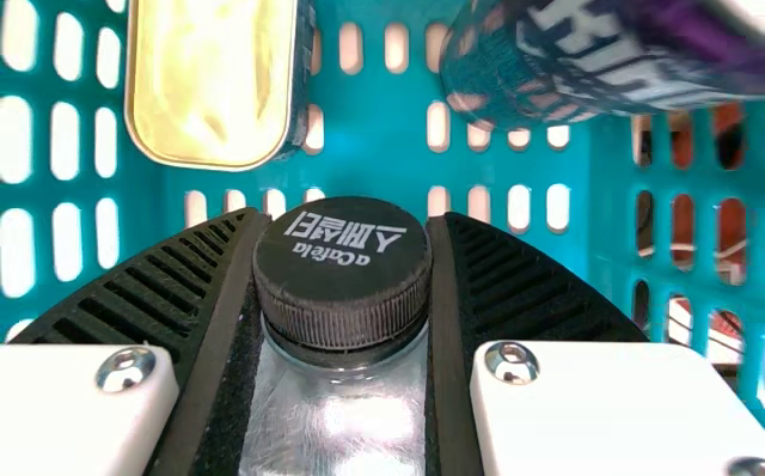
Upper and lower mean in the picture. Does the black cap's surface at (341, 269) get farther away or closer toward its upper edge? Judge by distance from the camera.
farther away
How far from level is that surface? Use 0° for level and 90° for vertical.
62 degrees
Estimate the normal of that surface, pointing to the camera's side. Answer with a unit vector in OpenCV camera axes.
x=-0.01, y=-0.78, z=-0.62
